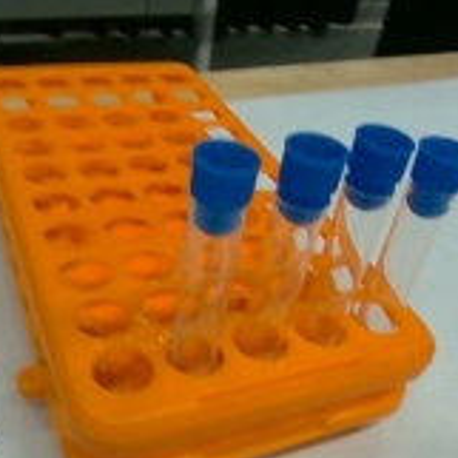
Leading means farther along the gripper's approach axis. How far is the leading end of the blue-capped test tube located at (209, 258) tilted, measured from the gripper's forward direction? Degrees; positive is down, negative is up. 63
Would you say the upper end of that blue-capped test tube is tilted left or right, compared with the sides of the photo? right
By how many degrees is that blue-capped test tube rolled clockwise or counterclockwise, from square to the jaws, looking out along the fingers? clockwise by 8°
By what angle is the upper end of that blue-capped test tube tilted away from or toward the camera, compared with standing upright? toward by 5°
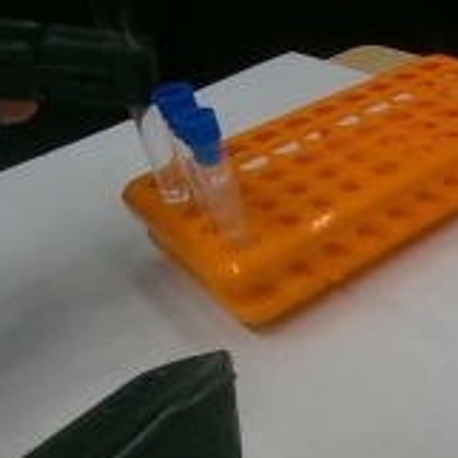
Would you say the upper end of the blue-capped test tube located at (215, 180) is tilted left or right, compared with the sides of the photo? left
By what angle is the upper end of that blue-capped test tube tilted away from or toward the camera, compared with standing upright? toward by 6°
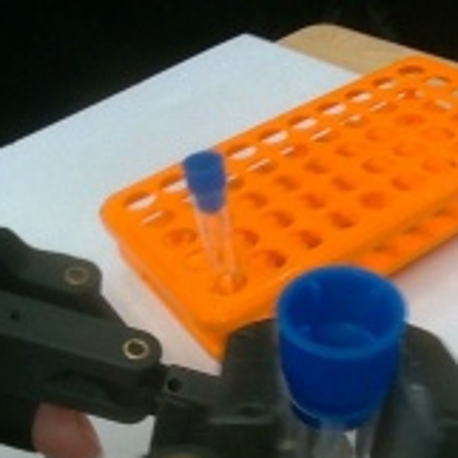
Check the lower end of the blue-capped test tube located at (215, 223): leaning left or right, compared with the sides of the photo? right
